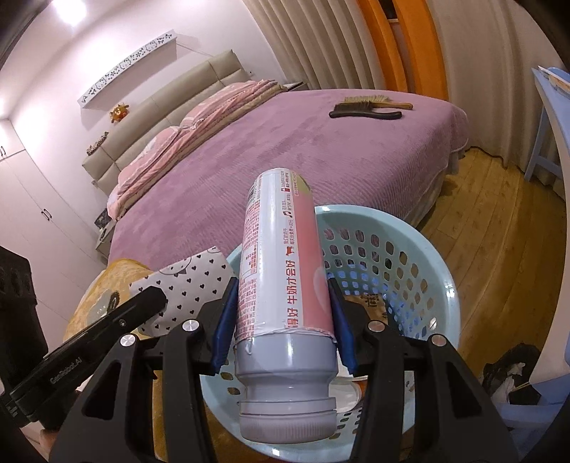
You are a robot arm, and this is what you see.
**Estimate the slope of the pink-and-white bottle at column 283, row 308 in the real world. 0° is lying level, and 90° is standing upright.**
2°

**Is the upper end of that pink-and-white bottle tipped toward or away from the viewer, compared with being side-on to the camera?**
Away

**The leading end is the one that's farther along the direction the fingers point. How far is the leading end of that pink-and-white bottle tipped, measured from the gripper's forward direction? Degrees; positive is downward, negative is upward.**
-35

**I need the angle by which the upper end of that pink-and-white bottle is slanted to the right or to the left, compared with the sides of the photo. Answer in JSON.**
{"direction": "left", "degrees": 3}

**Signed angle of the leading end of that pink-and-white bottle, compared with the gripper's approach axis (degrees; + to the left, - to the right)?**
4

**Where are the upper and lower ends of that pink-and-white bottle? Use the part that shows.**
column 277, row 168 and column 290, row 444

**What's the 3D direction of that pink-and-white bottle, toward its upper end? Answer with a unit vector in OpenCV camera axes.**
(-0.05, -0.76, 0.65)

